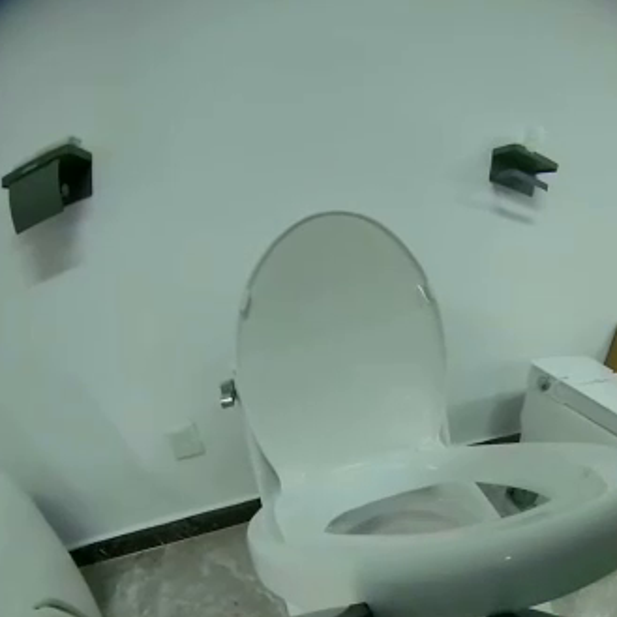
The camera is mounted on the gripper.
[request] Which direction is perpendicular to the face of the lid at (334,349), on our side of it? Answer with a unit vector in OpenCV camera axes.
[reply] [0.11, -0.10, -0.99]
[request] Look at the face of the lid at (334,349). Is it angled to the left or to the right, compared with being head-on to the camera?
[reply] To the right.
